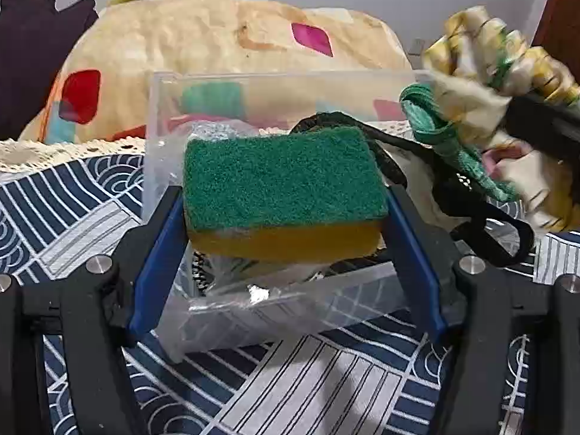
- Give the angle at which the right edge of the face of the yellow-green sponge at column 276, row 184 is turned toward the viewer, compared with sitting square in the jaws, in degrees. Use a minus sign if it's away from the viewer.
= -6
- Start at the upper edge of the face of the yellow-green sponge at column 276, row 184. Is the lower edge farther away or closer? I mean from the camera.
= closer
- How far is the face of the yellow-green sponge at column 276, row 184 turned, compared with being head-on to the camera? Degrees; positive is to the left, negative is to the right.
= -6
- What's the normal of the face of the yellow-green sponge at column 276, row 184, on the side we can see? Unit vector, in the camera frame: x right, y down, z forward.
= [0.12, -0.43, -0.89]
